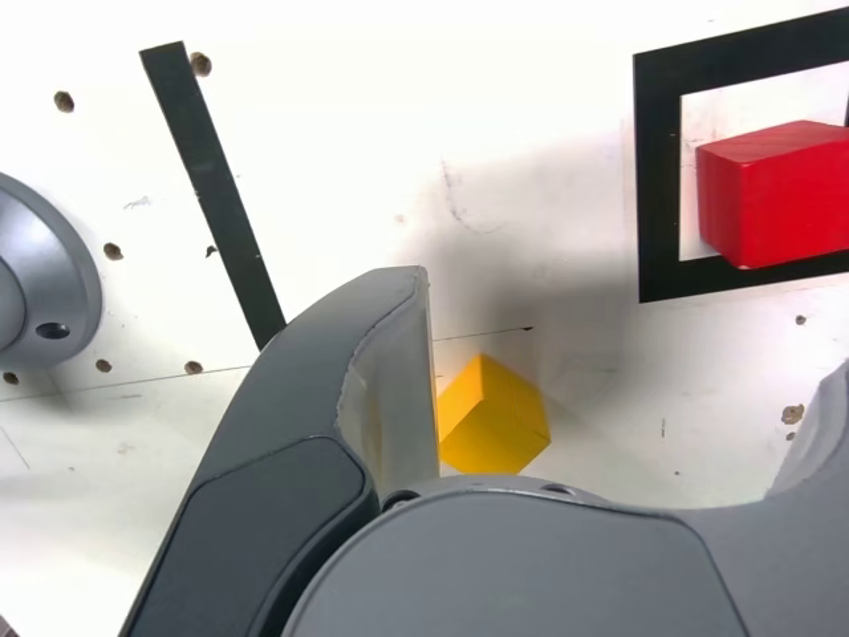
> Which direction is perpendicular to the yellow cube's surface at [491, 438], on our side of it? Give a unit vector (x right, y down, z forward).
x=-0.05, y=0.41, z=-0.91
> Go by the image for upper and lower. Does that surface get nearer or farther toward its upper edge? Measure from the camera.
nearer
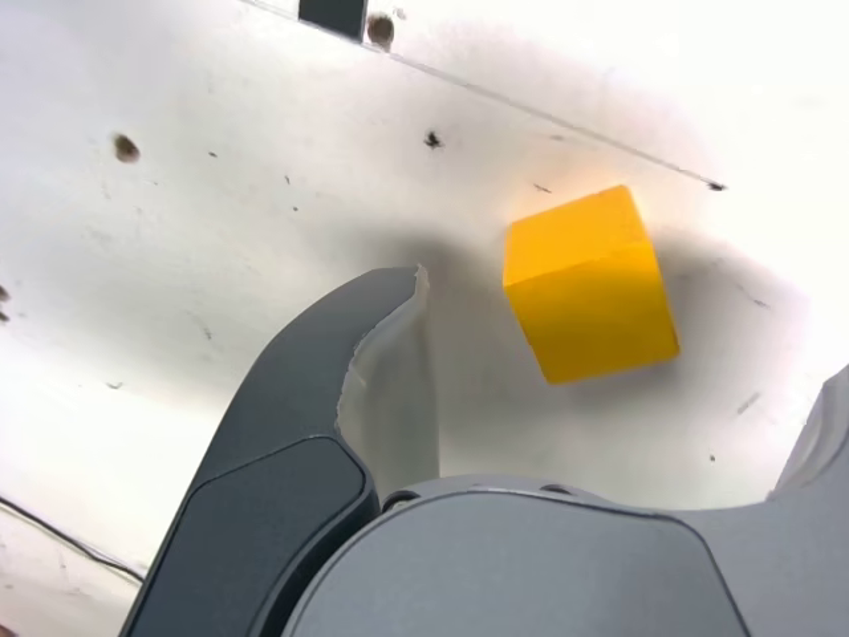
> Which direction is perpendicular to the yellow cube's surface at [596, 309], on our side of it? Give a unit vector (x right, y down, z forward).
x=-0.17, y=0.56, z=-0.81
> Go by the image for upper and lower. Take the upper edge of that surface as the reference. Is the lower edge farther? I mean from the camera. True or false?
true
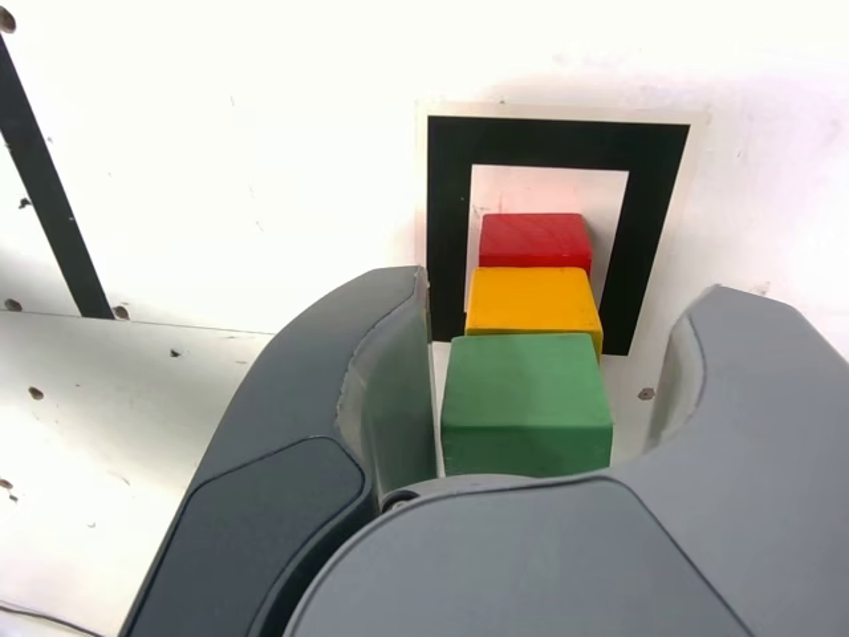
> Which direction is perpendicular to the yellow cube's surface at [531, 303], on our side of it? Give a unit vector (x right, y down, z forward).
x=-0.08, y=-0.86, z=-0.50
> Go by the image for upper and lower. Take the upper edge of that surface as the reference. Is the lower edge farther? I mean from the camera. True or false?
false
